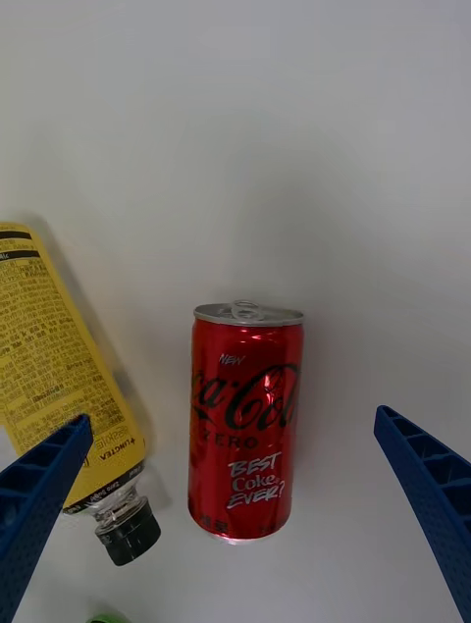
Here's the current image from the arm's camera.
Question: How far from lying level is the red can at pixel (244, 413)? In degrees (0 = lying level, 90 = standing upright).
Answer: 0 degrees

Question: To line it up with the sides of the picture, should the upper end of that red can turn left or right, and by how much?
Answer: turn it left by 4 degrees

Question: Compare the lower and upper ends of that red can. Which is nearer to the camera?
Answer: upper

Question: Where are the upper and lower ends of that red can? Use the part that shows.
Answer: (251, 301) and (236, 542)

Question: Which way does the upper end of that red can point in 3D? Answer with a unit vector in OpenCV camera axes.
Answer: (0.06, -0.99, -0.15)

